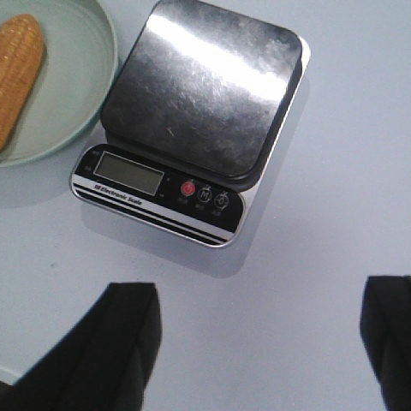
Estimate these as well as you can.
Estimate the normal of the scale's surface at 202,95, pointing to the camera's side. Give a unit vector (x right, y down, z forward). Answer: (-0.11, -0.25, -0.96)
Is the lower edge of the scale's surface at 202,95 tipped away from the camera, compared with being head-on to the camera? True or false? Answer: False.
